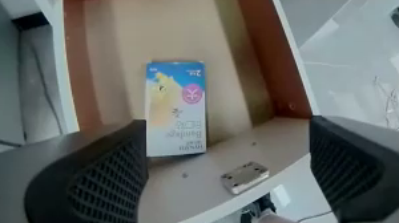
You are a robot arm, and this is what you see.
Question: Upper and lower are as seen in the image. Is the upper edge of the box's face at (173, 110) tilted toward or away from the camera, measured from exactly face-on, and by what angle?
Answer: Toward the camera by 5°

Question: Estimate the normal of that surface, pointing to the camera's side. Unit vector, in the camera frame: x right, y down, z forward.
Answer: x=0.23, y=0.08, z=-0.97

